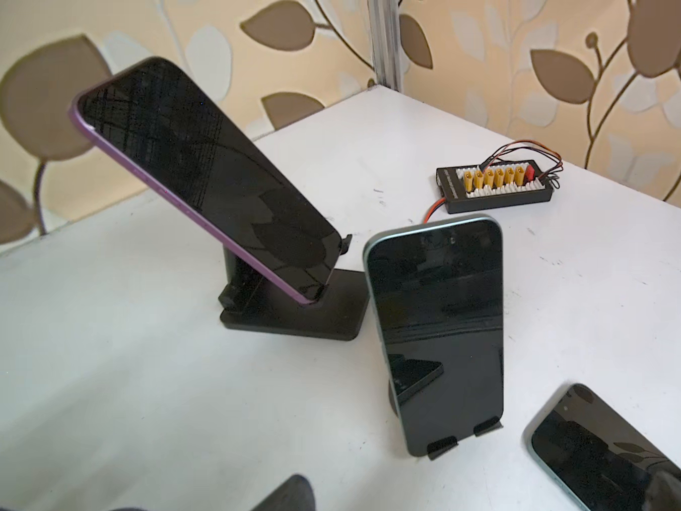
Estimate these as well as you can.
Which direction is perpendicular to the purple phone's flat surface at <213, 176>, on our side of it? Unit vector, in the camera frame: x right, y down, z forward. (0.68, -0.32, -0.67)
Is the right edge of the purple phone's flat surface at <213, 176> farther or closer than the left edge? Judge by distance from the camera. farther
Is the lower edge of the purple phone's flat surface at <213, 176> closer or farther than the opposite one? closer
